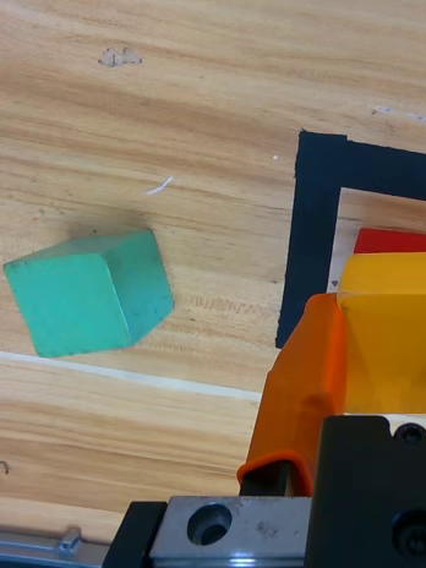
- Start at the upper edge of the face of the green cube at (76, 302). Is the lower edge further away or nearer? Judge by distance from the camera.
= Further away.
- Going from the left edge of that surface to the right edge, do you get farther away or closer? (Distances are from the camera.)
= Closer.
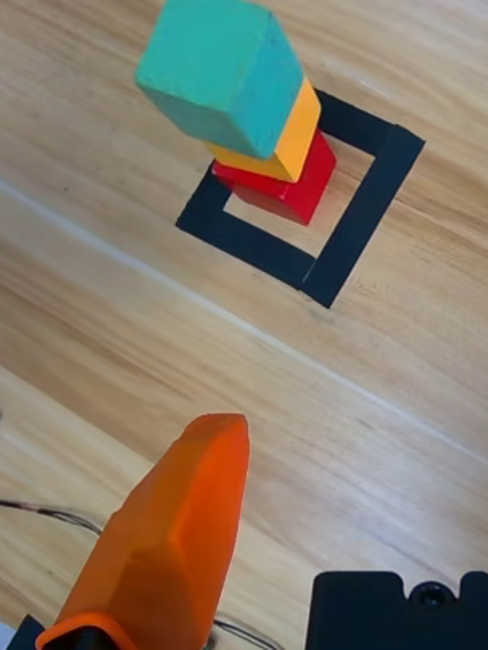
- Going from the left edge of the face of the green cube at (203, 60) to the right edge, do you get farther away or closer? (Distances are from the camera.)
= Closer.
